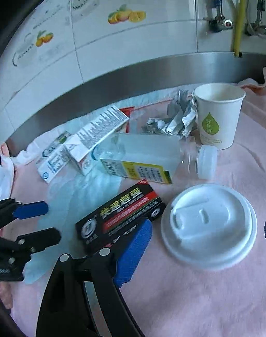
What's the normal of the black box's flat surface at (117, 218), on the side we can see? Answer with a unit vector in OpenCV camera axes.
[-0.34, -0.67, -0.66]

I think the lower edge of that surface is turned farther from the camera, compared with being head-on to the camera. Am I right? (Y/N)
N

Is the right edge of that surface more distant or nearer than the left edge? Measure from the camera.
Nearer.

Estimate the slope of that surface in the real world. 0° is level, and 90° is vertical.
3°.

